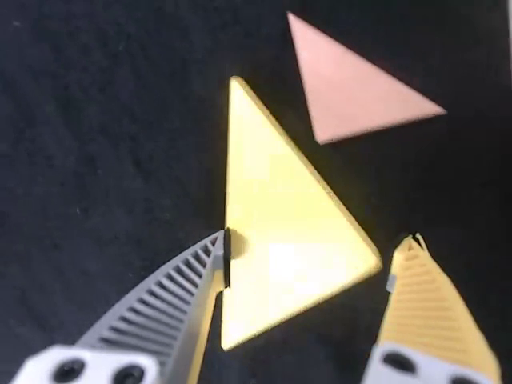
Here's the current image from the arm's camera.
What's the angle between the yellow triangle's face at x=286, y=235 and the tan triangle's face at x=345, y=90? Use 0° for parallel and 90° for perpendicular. 7 degrees.
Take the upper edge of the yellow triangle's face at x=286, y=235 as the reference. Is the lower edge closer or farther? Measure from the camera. Farther.
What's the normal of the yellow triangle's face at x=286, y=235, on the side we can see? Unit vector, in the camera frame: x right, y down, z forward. x=-0.16, y=0.33, z=-0.93
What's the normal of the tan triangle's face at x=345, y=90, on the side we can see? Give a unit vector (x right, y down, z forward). x=-0.03, y=0.33, z=-0.94
